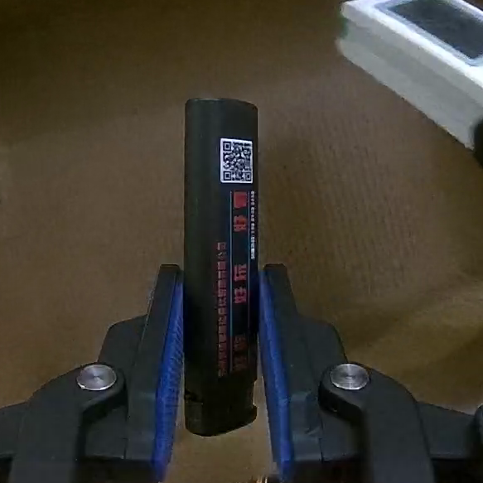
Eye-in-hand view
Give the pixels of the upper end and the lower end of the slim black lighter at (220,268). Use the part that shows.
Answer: (217,97) and (223,436)
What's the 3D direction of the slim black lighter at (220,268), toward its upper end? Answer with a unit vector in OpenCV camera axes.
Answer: (-0.02, -1.00, -0.09)
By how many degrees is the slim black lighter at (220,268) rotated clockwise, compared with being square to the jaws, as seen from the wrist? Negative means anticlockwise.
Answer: -1
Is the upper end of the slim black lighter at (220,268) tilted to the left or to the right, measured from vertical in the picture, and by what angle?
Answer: 1 deg to the left.
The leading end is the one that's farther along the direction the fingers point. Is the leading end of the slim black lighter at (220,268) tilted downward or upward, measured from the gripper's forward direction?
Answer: Upward.
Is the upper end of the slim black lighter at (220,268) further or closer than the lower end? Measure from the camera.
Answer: Closer.
